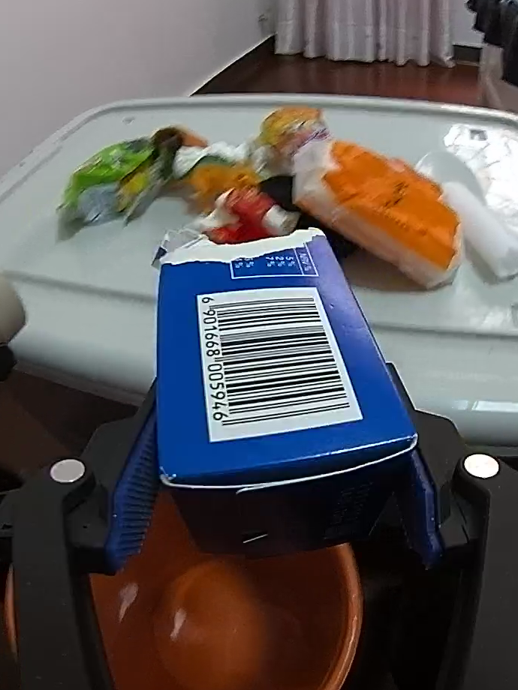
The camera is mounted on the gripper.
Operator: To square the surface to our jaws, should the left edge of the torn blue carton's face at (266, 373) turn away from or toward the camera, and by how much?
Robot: Turn it toward the camera by 1 degree.
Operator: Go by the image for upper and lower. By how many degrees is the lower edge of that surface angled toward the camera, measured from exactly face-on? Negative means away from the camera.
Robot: 37
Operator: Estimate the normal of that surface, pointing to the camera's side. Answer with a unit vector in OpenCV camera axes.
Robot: (-0.05, -0.65, -0.76)
